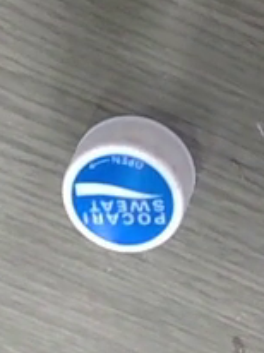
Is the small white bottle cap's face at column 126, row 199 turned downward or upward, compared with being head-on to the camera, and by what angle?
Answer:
28° down
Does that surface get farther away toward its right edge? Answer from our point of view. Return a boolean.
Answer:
false
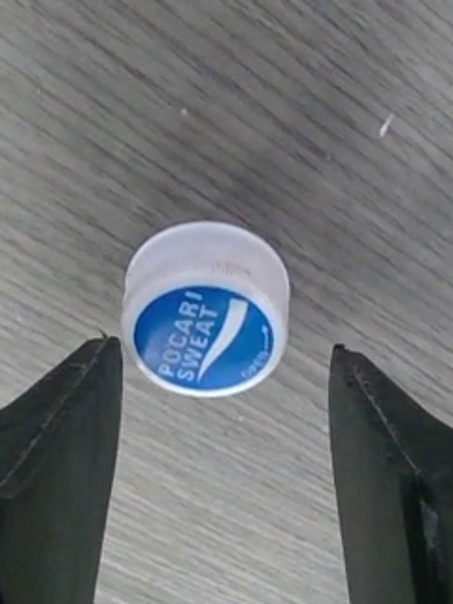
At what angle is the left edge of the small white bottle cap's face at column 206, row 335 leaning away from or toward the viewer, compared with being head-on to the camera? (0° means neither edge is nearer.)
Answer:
1° toward
